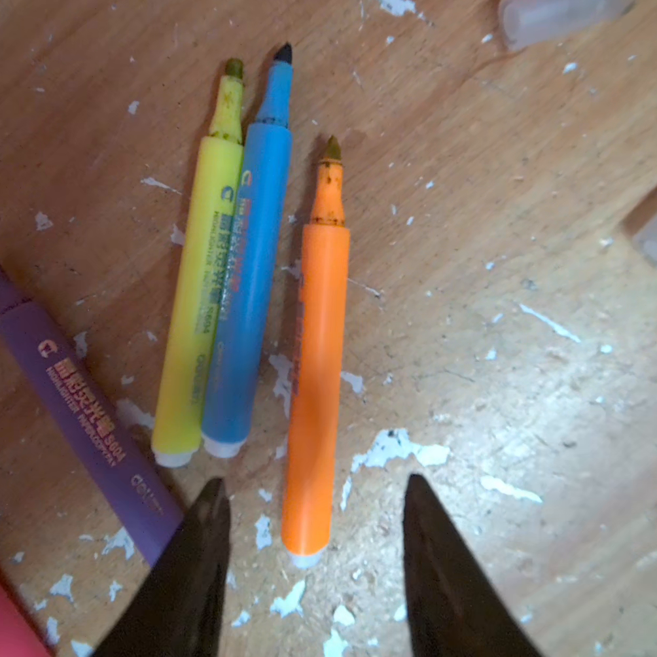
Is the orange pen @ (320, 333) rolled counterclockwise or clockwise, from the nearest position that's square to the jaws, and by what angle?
clockwise by 5 degrees

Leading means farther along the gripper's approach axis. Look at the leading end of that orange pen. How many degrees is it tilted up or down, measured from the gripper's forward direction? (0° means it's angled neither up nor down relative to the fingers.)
up by 61 degrees

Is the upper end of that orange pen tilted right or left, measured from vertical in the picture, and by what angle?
right by 4 degrees

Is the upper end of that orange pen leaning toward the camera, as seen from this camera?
yes

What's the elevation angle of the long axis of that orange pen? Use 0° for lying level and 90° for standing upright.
2 degrees

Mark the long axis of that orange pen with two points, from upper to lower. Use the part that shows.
(333, 137) and (306, 559)

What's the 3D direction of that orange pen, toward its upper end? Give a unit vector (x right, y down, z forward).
x=0.07, y=-0.99, z=-0.11

